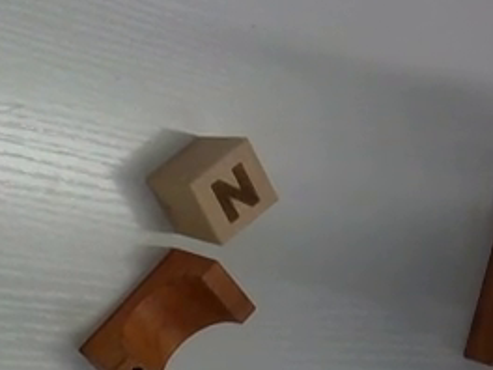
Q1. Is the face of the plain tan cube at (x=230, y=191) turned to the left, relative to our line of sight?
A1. No

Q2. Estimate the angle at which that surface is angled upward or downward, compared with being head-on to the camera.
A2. 8 degrees downward

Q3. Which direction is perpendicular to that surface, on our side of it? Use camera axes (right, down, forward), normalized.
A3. [0.58, 0.11, -0.81]

